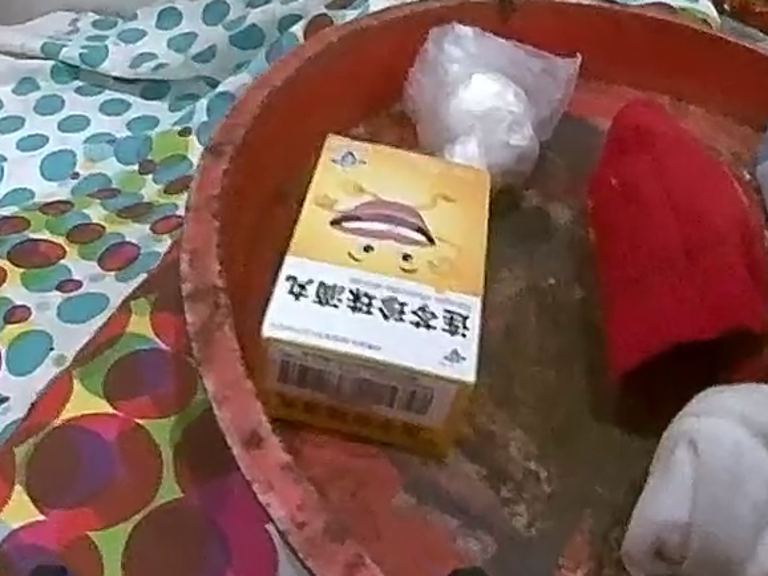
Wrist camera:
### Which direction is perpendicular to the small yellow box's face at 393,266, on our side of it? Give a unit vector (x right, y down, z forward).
x=0.17, y=-0.71, z=-0.69

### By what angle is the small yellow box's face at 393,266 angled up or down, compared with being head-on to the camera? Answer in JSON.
{"direction": "up", "degrees": 48}

